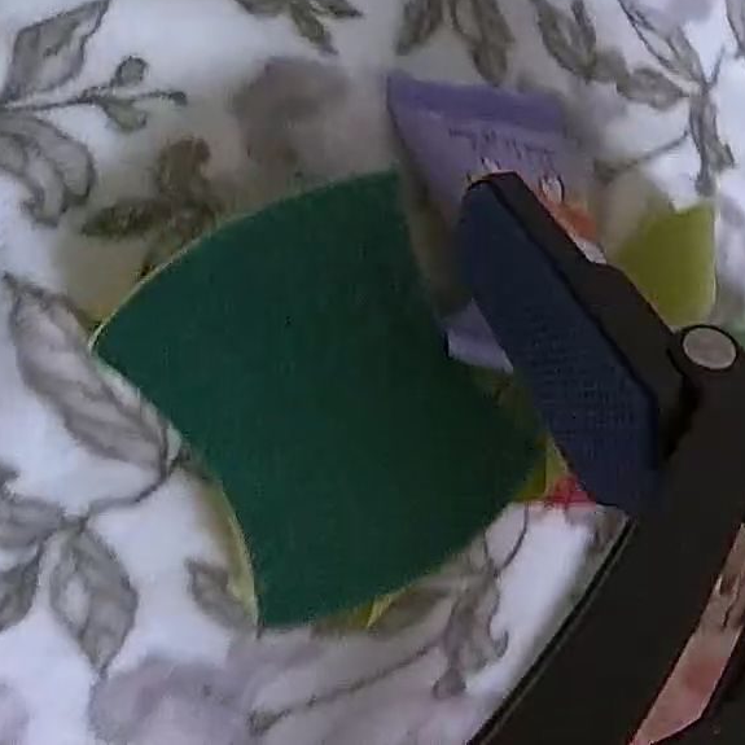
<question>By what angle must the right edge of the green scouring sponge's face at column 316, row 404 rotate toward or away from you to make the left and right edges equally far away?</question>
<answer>Turn it 14° toward me</answer>
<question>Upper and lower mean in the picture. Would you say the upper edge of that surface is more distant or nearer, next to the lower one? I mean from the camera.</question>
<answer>Nearer</answer>
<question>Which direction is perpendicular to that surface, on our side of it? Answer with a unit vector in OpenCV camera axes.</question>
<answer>(0.31, 0.17, -0.94)</answer>
